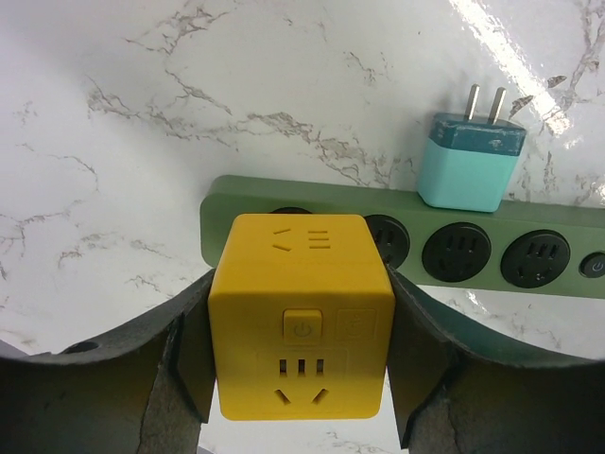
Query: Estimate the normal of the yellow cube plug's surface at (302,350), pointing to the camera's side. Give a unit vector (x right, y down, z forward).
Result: (0.03, 0.39, -0.92)
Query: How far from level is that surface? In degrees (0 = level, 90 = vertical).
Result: 4 deg
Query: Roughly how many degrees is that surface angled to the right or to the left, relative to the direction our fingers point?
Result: Right by 3 deg
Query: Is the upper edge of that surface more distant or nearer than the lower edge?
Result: Nearer
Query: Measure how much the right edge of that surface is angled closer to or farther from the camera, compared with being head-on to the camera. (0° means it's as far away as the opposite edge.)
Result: Farther by 3 deg
